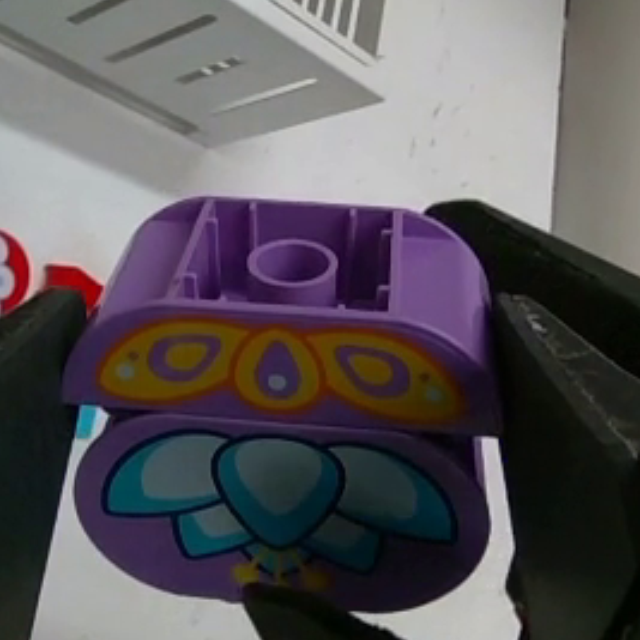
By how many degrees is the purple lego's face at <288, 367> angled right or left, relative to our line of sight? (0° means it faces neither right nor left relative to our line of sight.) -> Left by 9°.
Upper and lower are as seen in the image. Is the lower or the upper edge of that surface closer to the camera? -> The upper edge.
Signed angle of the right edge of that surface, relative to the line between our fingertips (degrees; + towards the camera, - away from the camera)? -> 5
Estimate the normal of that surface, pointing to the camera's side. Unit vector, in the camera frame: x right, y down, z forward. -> (-0.09, 0.53, -0.84)
